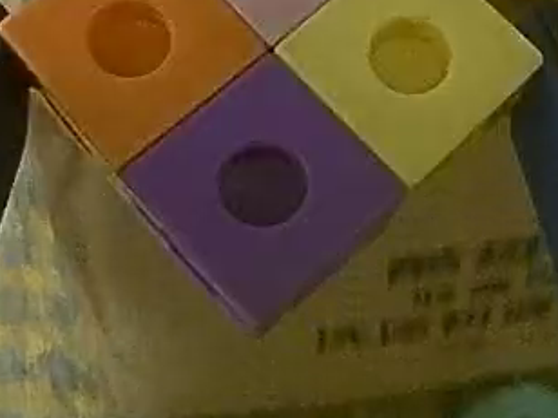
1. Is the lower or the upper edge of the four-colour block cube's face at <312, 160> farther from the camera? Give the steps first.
Normal (right, down, forward): (0.03, -0.19, -0.98)
Result: The upper edge
